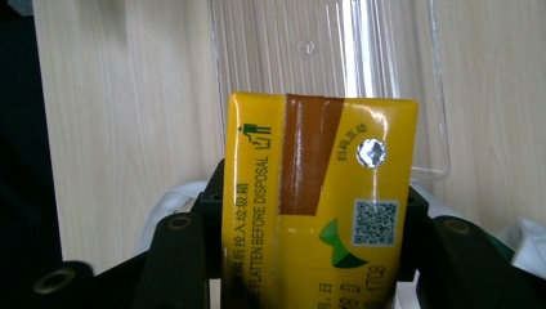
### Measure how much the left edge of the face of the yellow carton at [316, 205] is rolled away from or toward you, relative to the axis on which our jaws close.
1 degree away

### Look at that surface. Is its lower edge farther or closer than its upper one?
Farther

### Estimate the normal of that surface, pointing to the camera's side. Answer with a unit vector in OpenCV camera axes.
x=-0.01, y=0.11, z=-0.99

